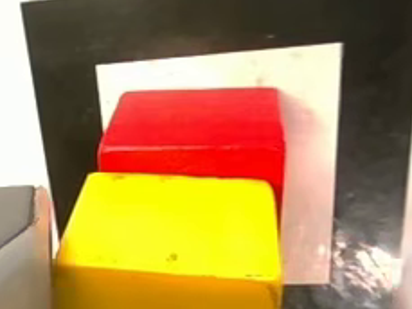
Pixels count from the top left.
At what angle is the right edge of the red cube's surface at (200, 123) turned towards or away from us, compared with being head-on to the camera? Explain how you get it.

Normal (right, down, forward): [-0.01, -0.92, -0.39]
Result: towards by 2°

